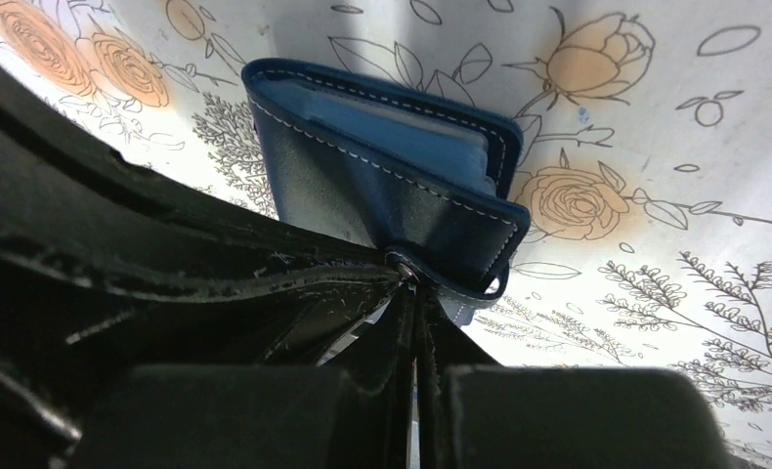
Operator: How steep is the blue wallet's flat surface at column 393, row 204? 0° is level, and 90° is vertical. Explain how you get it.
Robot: Normal (right, down, forward): x=-0.47, y=0.71, z=-0.53
Up: x=-0.42, y=0.73, z=-0.54
Result: 3 degrees
